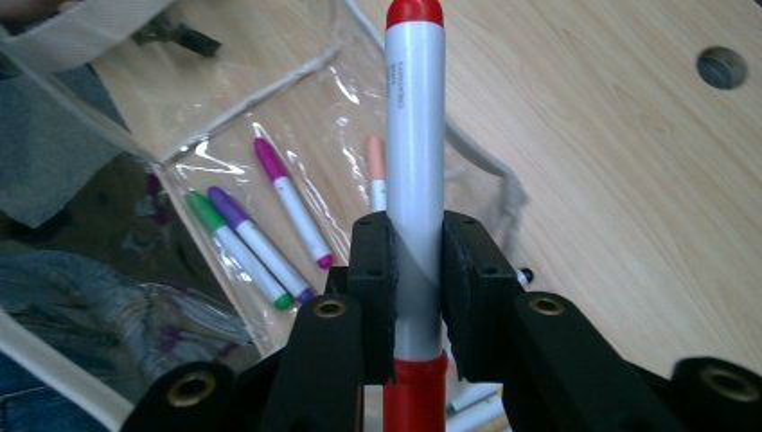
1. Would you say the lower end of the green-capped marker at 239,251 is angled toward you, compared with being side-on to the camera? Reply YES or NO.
YES
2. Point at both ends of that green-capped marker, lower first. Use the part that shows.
287,307 and 188,192
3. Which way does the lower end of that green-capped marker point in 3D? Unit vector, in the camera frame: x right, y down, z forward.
[0.69, 0.69, -0.20]
